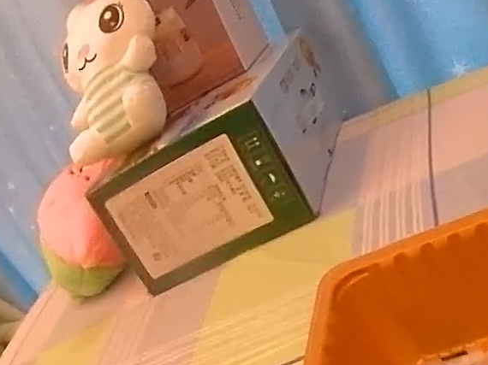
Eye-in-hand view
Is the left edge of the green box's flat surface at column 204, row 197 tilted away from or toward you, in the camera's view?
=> away
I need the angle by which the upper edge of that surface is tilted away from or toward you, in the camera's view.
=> 27 degrees toward
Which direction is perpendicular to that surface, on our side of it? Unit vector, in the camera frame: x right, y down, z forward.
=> (-0.24, 0.41, -0.88)
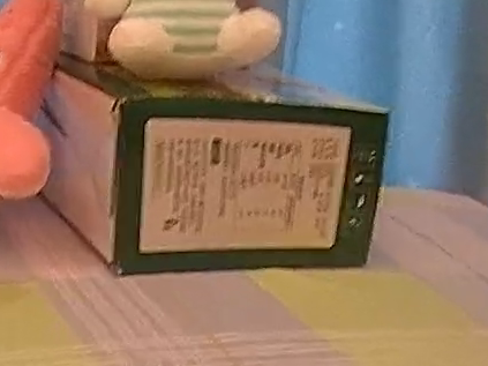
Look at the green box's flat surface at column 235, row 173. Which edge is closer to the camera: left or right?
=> left
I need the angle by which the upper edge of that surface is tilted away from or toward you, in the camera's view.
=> 15 degrees toward
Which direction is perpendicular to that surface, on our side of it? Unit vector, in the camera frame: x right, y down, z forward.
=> (0.44, 0.25, -0.86)
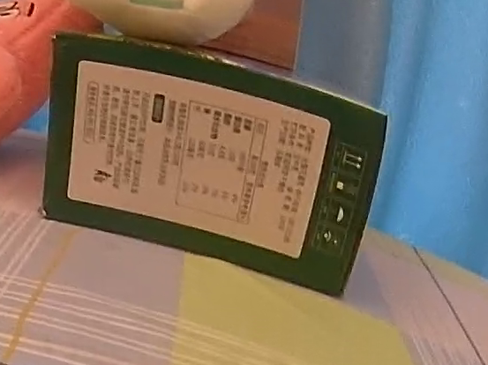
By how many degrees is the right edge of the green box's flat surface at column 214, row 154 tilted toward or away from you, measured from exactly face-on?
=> 0 degrees
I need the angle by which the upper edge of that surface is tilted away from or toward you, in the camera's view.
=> 9 degrees toward
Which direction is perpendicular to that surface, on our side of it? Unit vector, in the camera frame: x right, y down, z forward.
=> (0.04, 0.20, -0.98)
